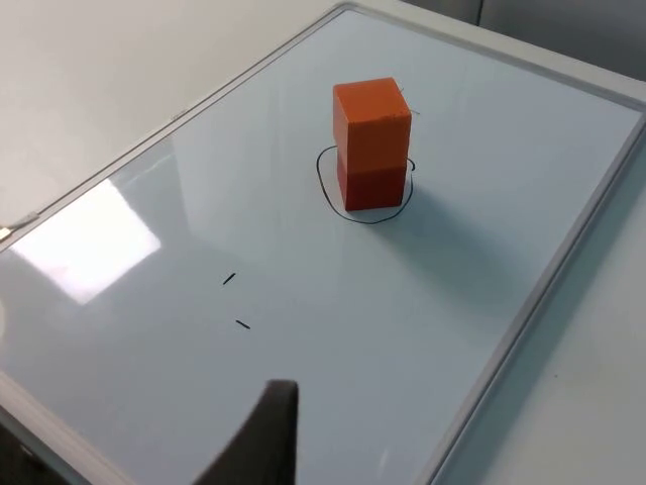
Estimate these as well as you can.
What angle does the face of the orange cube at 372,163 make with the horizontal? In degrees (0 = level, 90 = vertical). 86 deg
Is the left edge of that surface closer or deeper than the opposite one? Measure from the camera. closer
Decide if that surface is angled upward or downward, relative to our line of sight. down
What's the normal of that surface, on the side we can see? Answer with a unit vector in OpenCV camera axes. [0.17, 0.77, -0.62]
